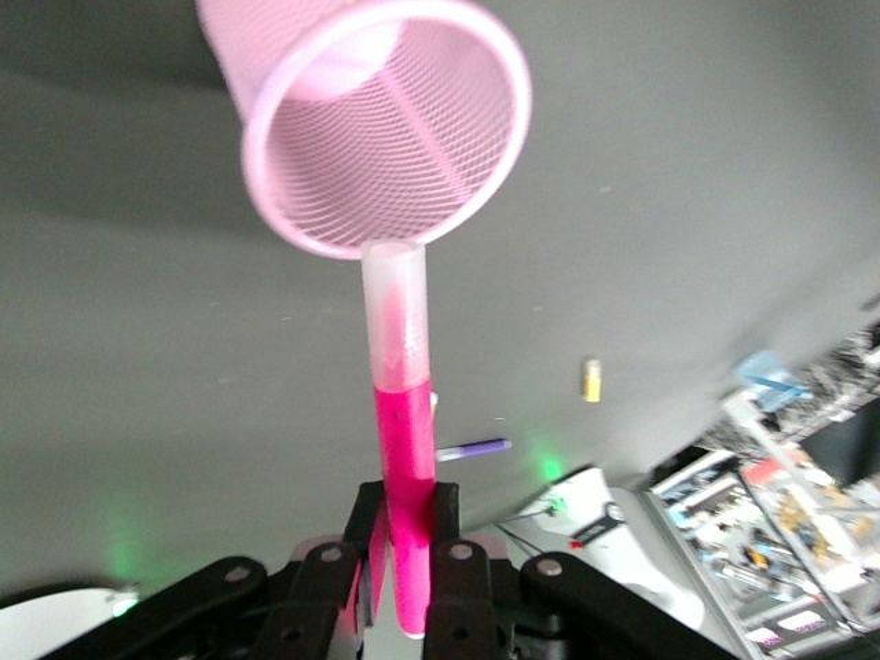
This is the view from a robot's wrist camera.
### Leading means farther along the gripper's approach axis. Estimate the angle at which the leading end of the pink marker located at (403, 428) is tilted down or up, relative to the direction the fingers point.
73° down.

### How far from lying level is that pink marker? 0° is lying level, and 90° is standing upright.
32°.

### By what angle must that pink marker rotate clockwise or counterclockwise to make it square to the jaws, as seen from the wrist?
Turn it 1° clockwise.

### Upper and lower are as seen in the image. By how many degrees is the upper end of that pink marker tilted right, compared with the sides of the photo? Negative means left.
-4

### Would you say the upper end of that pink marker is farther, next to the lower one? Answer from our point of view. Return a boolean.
False

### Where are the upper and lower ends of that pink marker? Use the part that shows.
(390, 240) and (418, 637)

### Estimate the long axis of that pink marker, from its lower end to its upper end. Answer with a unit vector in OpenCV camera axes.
x=-0.03, y=-0.93, z=-0.37

